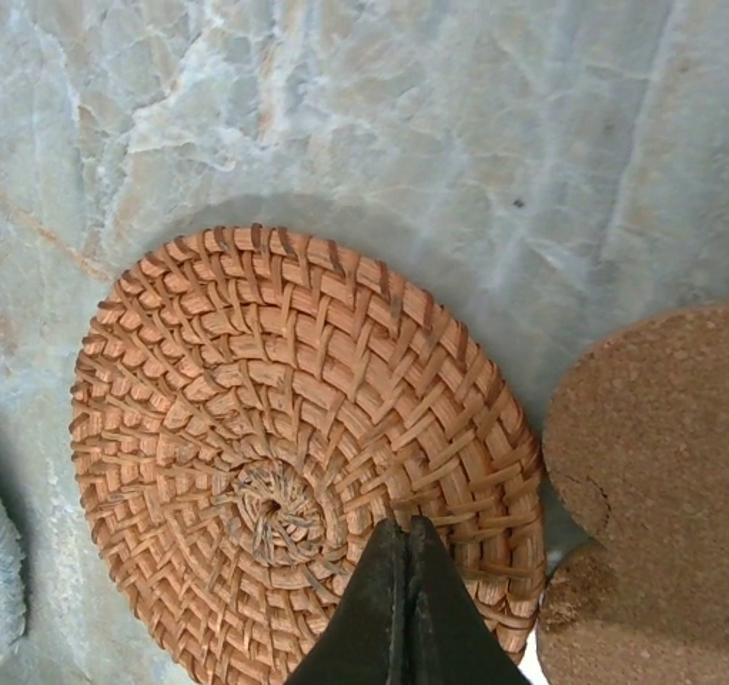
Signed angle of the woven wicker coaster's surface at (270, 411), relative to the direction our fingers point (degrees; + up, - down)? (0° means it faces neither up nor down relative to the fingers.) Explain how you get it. Normal (right, down, forward): x=-0.44, y=0.20, z=-0.88
Fingers: x=0.06, y=-0.44, z=0.90
Result: 14
